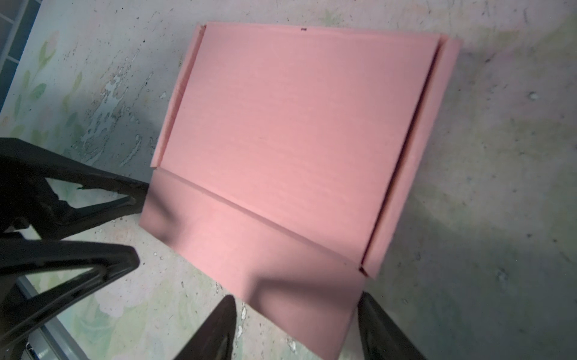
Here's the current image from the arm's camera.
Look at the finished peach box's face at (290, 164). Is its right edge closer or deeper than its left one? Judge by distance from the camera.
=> closer
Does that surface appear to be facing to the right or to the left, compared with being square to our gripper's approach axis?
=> left
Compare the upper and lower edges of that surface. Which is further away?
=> upper
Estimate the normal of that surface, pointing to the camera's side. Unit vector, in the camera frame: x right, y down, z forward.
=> [-0.37, -0.18, -0.91]
